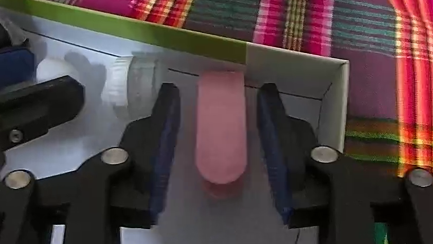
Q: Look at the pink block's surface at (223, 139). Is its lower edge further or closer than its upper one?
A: closer
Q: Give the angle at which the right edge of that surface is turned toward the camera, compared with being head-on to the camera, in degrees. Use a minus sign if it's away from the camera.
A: 4
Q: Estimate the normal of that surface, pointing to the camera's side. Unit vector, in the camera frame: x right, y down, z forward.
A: x=-0.09, y=-0.33, z=-0.94
